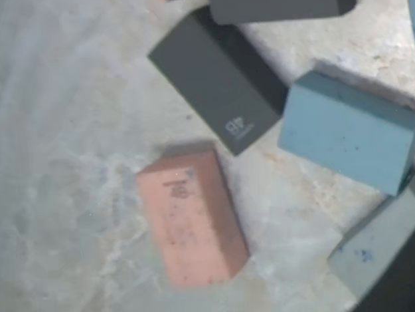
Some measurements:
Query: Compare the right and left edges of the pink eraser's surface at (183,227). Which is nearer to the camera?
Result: right
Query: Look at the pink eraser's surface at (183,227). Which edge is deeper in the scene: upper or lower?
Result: lower
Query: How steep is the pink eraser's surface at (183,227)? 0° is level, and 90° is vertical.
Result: 2°
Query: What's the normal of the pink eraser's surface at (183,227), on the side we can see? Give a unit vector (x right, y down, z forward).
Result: [-0.63, 0.47, -0.62]
